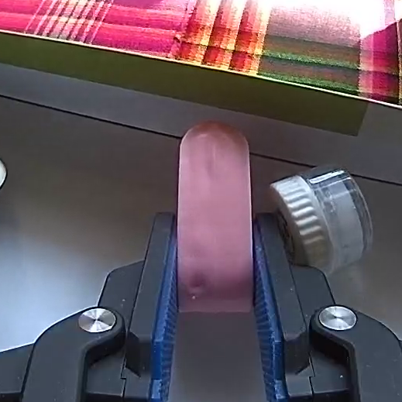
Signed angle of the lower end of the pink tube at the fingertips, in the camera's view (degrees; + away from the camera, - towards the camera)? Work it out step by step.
Ends: lower (x=212, y=314); upper (x=216, y=121)
Axis, upper to lower (right, down, forward): [-0.03, 0.96, -0.28]
Result: -15
